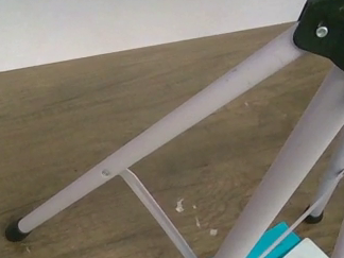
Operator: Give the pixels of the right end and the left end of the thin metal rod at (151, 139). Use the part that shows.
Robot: (300, 39) and (19, 230)
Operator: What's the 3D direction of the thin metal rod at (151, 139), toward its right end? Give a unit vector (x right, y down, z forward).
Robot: (0.69, -0.45, -0.57)
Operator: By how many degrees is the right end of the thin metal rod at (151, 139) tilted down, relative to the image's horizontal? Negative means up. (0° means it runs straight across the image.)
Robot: -34
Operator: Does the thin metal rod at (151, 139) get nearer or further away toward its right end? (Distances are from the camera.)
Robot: Nearer.
